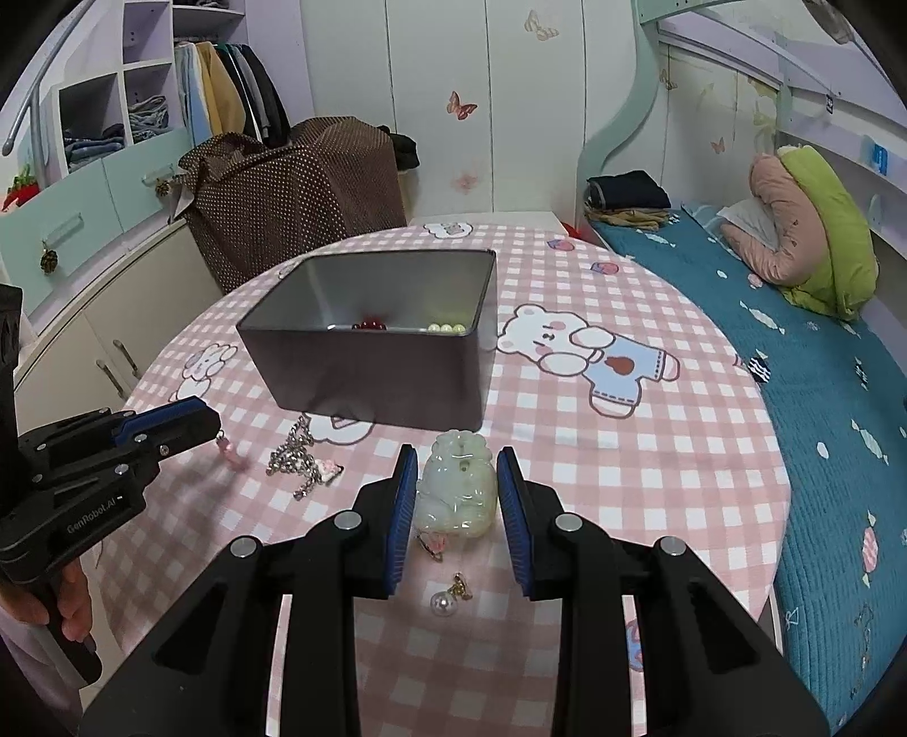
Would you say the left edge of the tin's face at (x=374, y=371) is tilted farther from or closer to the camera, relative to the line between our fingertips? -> Farther
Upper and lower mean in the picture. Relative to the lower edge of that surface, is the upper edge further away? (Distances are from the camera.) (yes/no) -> No
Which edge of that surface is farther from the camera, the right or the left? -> Left
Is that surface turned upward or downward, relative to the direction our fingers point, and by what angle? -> Down by 28°
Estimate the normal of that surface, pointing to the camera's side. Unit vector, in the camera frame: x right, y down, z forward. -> x=-0.20, y=0.67, z=-0.72
